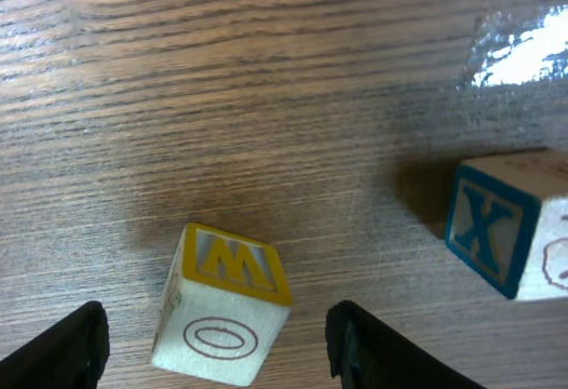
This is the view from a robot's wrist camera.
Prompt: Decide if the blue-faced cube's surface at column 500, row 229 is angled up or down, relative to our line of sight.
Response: Down.

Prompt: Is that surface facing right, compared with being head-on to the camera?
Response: No.

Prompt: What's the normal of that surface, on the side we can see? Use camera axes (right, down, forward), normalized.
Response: (-0.98, 0.11, -0.19)

